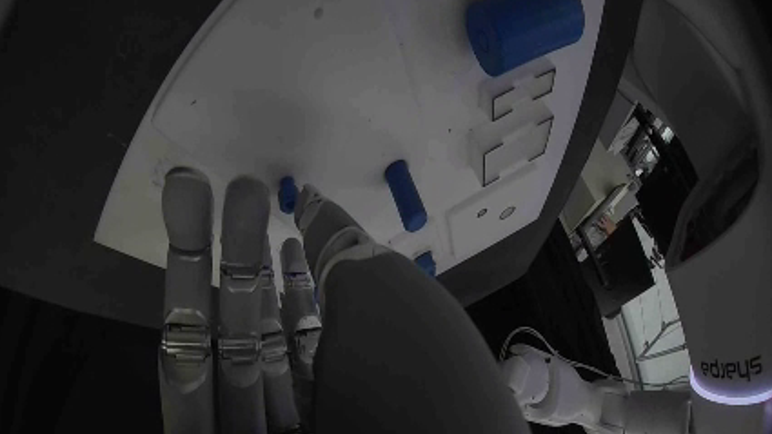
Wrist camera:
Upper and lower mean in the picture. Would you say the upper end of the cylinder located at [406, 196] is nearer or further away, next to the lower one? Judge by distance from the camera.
Further away.

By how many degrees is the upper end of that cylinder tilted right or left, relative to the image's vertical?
21° left.

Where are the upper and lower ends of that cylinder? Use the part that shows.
[393, 163] and [418, 229]

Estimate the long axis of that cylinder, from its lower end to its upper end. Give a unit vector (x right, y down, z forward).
x=-0.35, y=-0.83, z=0.43

